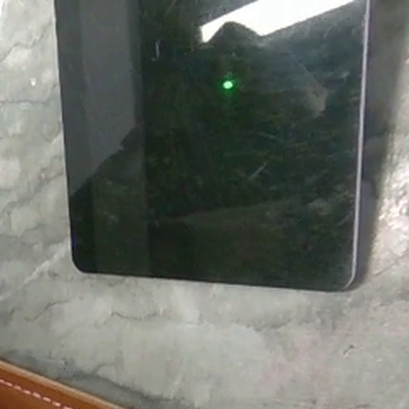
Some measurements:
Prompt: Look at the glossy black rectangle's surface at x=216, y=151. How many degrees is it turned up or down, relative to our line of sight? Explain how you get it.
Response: Normal (right, down, forward): x=-0.57, y=0.07, z=-0.82
Result: 2° down.

